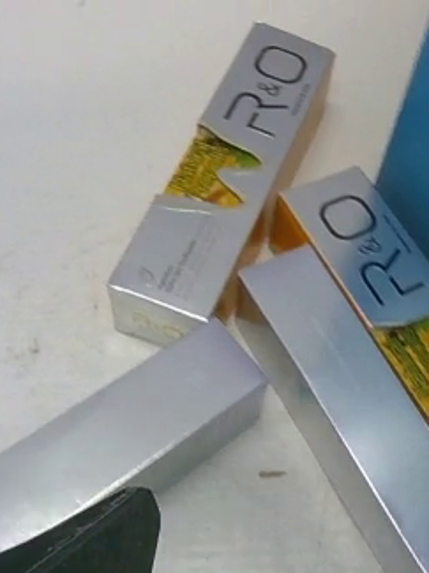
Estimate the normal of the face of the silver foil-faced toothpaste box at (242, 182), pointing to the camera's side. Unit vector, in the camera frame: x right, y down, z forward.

[0.03, -0.54, -0.84]

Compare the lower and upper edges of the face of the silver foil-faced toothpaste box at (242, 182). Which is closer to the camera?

lower

